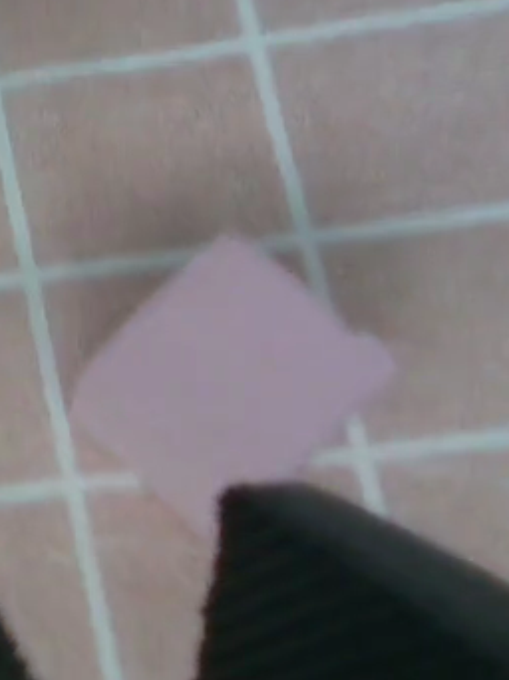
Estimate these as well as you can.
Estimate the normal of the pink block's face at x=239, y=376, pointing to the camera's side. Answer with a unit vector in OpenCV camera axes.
x=0.12, y=-0.26, z=-0.96
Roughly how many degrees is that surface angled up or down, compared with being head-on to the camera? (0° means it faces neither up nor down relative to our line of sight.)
14 deg up
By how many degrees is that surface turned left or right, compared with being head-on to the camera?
7 deg right
